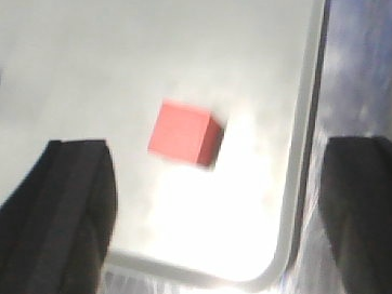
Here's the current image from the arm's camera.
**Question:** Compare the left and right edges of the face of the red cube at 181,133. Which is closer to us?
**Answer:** The right edge

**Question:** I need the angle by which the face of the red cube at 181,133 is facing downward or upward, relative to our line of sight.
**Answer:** Upward by 12 deg

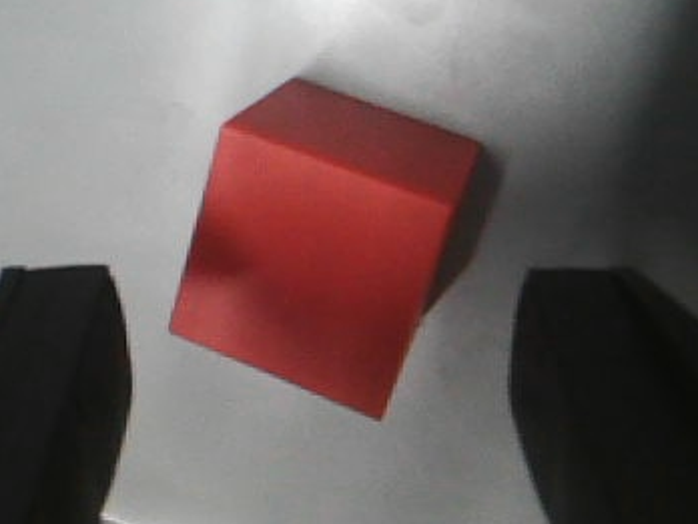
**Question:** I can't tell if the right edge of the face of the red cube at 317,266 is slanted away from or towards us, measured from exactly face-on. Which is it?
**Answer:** Towards us

